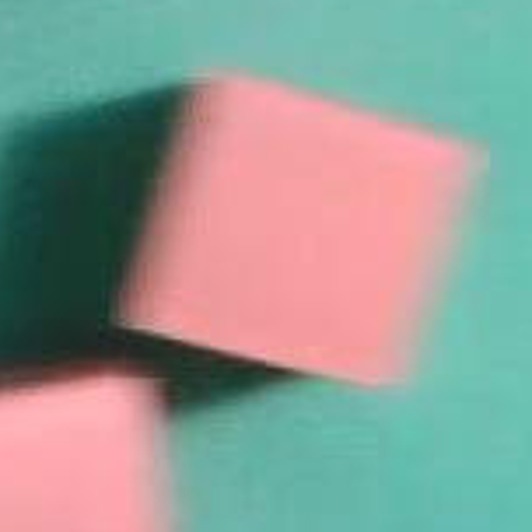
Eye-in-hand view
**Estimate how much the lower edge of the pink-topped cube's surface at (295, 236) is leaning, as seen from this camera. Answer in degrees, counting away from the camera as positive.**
5

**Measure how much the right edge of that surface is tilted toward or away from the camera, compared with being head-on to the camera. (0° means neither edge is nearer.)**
Away by 5°

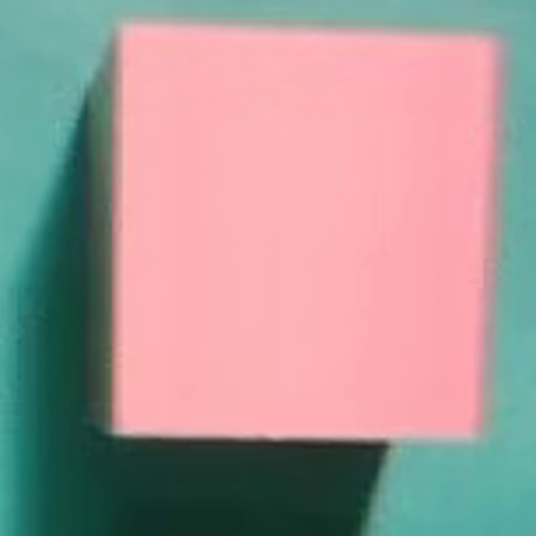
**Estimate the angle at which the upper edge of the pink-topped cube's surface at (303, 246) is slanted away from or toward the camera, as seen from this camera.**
0°

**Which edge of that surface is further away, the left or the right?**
Right

